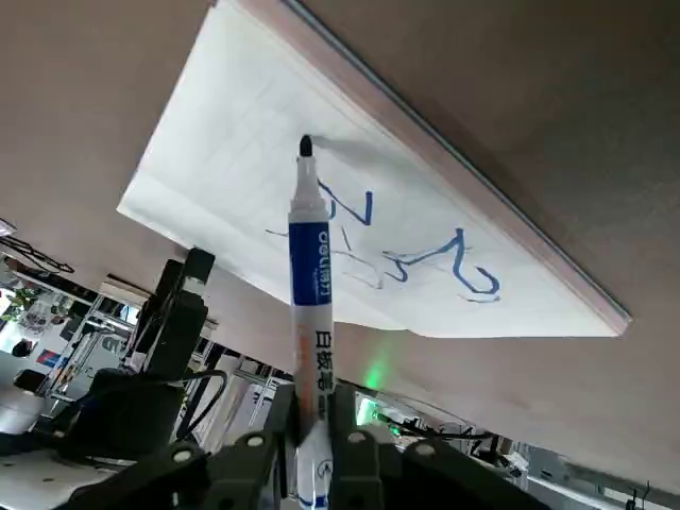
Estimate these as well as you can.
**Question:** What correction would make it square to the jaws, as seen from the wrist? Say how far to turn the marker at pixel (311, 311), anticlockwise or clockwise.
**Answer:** Turn it clockwise by 1 degree

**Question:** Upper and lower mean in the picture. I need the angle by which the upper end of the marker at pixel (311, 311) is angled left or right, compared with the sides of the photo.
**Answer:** Left by 2 degrees

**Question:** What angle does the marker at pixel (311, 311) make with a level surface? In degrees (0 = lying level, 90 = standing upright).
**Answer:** 56 degrees

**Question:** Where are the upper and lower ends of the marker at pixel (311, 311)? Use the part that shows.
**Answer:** (304, 135) and (319, 508)

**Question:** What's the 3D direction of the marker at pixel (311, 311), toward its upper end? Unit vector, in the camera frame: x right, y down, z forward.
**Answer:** [-0.03, -1.00, -0.06]

